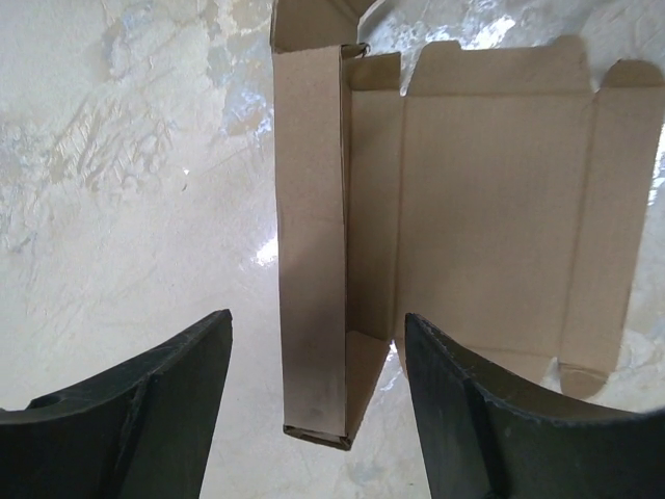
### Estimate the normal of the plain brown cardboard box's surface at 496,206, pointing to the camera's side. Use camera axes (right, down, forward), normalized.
(-0.27, 0.21, -0.94)

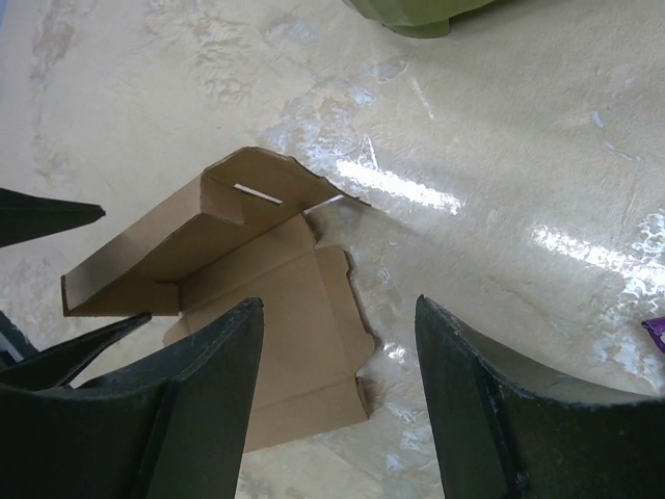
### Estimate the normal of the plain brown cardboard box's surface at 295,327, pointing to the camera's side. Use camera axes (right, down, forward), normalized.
(-0.50, -0.09, -0.86)

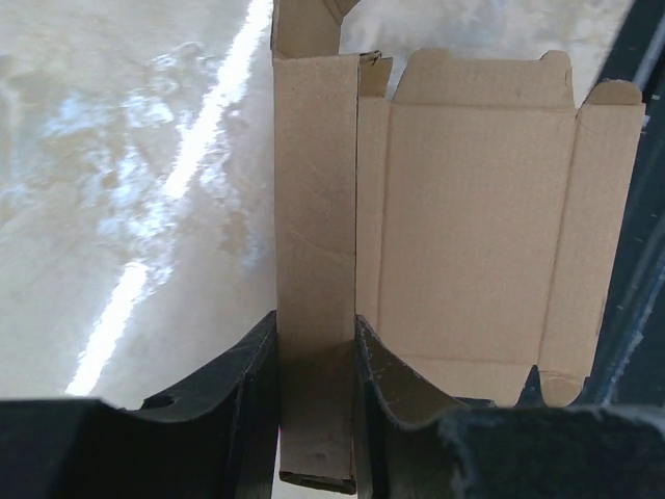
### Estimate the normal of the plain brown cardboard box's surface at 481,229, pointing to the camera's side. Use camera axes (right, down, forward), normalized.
(-0.10, 0.22, -0.97)

